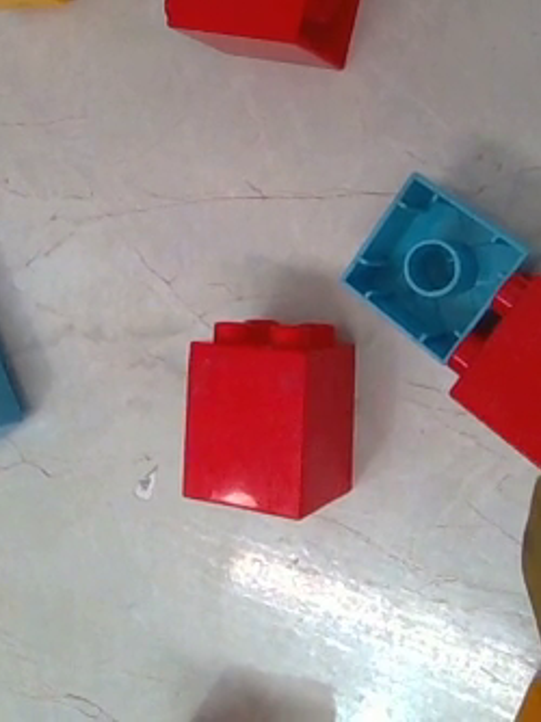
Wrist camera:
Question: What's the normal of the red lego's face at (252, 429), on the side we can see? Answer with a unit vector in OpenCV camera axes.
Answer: (-0.45, 0.07, -0.89)

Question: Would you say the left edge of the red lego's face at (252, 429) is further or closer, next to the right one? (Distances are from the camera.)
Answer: Further.

